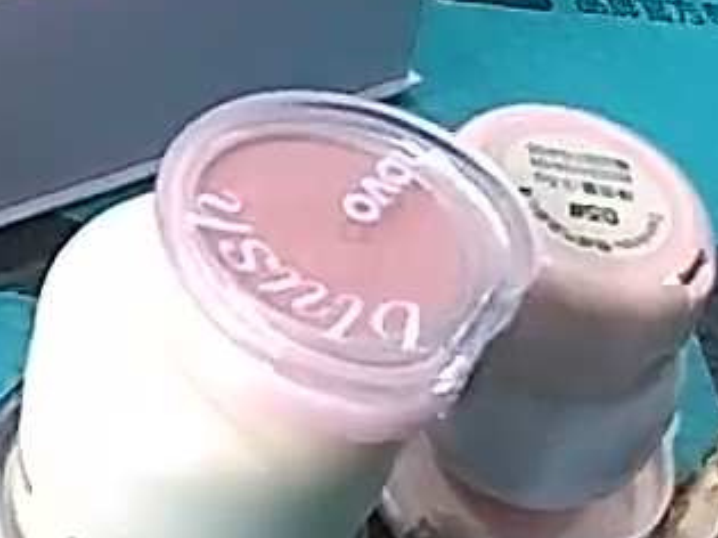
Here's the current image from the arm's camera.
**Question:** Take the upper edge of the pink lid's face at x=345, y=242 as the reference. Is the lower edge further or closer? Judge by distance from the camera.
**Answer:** Closer.

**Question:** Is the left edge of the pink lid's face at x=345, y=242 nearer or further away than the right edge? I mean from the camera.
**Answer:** Nearer.

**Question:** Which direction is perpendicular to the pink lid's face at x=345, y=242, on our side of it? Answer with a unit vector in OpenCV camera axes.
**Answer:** (0.29, -0.66, -0.69)

